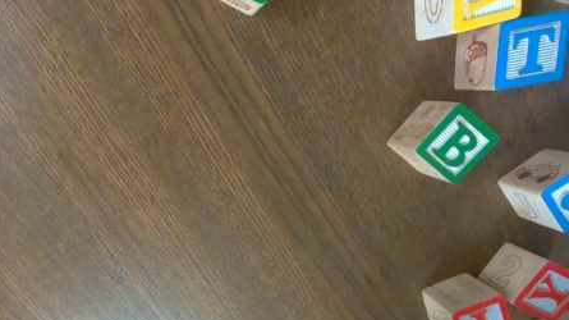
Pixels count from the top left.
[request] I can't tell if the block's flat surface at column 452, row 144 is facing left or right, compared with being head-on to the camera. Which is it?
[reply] Right
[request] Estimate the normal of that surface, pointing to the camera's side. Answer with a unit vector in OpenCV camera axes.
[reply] x=0.22, y=0.14, z=-0.97
